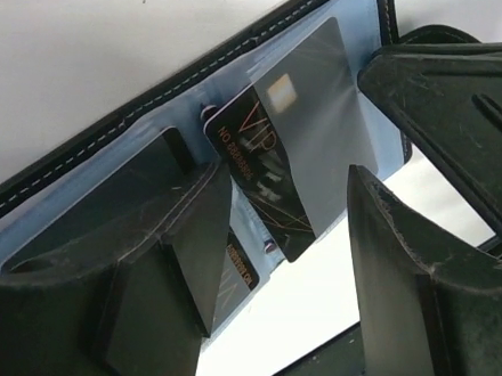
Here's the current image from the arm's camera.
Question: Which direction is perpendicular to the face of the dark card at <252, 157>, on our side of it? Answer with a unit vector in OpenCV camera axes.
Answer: (0.55, 0.48, -0.68)

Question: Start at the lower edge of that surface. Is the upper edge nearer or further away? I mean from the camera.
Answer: nearer

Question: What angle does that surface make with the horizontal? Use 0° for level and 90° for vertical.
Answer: 4°

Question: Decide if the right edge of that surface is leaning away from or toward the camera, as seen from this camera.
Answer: away from the camera

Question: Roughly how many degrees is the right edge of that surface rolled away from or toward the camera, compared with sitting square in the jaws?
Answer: away from the camera by 39°

